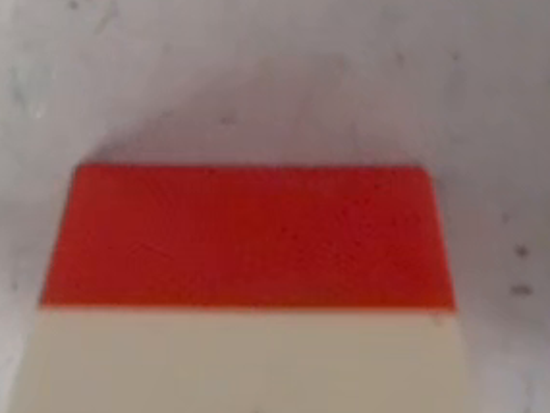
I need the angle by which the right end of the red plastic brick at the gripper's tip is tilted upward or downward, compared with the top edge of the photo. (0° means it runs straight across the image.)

0°.

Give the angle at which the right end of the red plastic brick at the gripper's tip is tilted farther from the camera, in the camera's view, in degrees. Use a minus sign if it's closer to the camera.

-3

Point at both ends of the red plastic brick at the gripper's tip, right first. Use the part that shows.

(451, 241) and (45, 240)

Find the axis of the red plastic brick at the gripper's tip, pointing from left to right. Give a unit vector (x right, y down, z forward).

[1.00, 0.00, -0.03]

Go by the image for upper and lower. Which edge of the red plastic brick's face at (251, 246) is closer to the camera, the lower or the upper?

The lower edge.

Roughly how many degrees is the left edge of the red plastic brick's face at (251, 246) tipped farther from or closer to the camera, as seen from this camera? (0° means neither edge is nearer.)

3° farther from the camera.

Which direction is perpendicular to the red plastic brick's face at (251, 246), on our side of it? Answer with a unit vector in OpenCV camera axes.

[-0.02, -0.69, -0.72]

